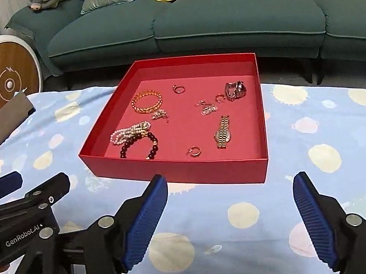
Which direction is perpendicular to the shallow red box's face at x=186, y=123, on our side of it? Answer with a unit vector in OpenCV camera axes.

(-0.20, -0.66, -0.72)

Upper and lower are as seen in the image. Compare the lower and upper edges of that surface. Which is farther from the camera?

upper

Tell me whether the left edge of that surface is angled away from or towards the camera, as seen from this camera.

away

